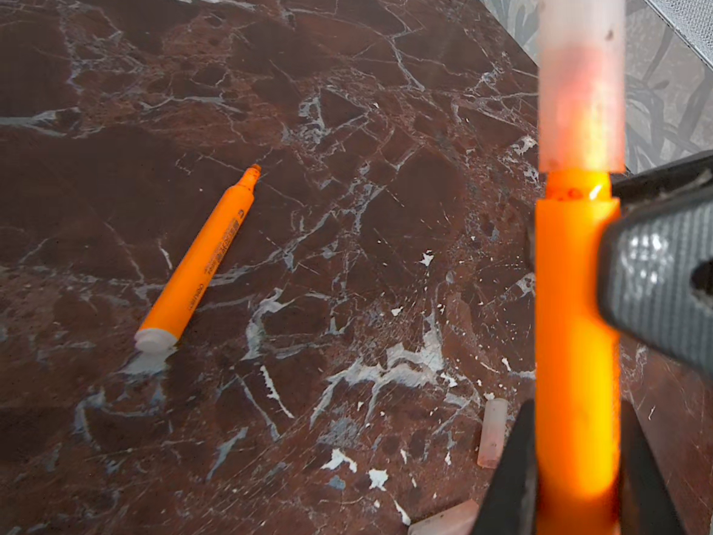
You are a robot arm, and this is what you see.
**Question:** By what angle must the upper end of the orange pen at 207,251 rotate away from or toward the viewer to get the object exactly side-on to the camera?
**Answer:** Turn it 34 degrees toward the viewer.

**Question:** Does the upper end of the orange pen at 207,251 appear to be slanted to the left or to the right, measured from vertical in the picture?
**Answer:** To the right.

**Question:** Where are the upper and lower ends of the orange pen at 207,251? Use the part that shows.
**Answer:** 258,165 and 148,352

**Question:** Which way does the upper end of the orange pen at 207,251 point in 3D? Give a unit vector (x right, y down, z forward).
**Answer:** x=0.18, y=-0.80, z=0.57

